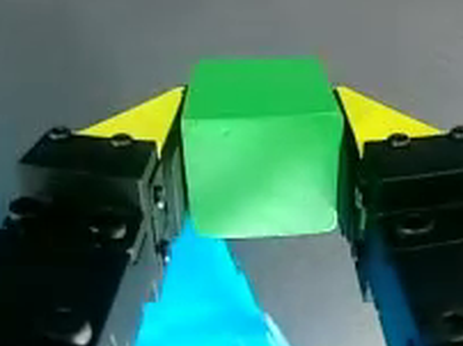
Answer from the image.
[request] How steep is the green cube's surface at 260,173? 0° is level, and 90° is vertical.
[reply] 10°
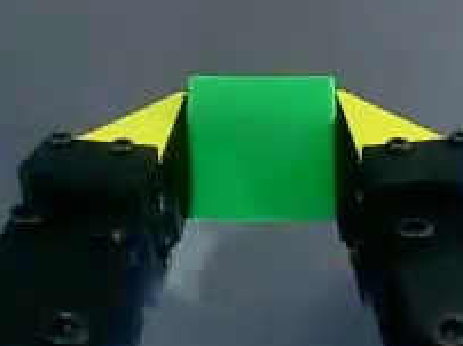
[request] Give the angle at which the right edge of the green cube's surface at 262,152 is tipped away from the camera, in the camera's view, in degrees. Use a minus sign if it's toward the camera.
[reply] -1
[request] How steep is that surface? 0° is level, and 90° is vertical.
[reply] 13°
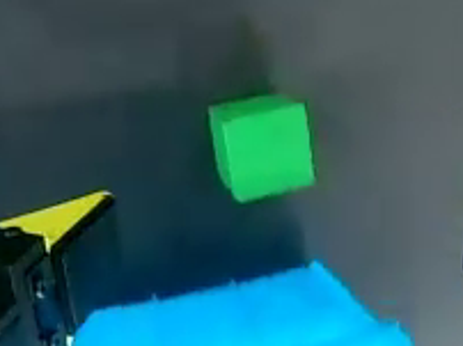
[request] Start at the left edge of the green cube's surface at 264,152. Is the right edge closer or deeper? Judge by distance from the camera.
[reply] deeper
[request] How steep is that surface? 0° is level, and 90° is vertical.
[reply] 4°
